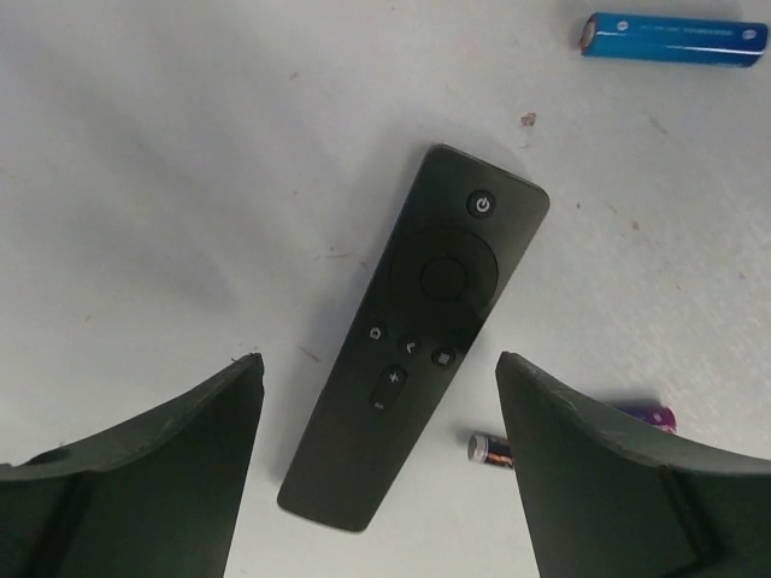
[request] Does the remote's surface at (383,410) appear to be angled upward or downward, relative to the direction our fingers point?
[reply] upward
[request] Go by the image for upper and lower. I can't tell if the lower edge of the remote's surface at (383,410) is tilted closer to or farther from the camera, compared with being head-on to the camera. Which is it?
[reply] farther from the camera
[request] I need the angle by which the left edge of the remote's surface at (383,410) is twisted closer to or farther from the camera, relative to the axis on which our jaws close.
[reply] 1 deg farther from the camera
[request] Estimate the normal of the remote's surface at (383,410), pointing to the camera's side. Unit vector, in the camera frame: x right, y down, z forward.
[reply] [-0.02, 0.44, -0.90]
